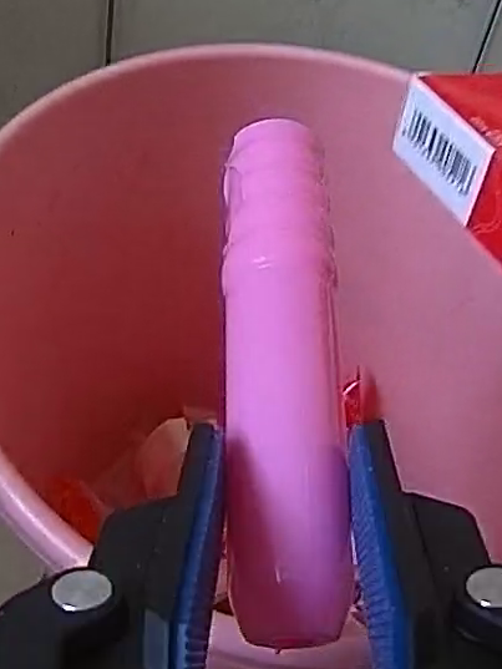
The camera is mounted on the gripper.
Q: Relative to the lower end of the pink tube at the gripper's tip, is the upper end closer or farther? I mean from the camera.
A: Farther
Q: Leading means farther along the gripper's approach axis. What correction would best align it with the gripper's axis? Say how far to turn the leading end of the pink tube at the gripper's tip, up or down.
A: Turn it 39° down
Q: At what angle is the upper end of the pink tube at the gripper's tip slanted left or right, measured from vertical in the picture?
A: 1° left
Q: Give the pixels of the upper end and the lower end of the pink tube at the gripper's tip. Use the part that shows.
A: 276,118 and 289,648
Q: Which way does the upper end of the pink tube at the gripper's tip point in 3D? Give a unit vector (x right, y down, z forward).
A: (0.00, -0.87, 0.49)
